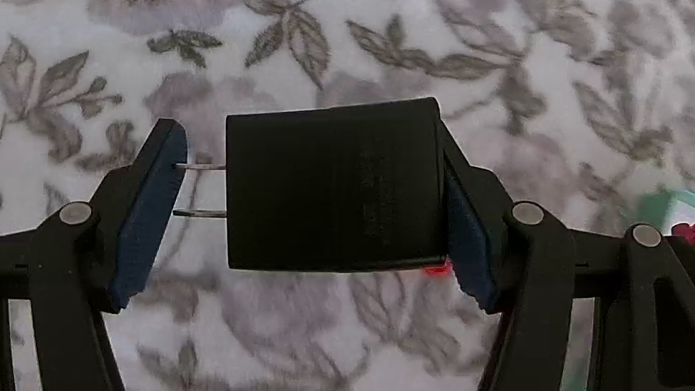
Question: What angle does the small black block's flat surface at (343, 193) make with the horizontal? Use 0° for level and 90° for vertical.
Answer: 8 deg

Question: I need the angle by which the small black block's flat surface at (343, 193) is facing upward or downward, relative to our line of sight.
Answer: 0 deg

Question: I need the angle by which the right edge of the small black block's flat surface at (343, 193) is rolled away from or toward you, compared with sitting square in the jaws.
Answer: toward me by 5 deg

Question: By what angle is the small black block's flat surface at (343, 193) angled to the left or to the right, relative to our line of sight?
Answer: to the right by 2 deg

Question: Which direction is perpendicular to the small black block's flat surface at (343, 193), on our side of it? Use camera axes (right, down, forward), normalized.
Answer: (0.04, 0.01, -1.00)

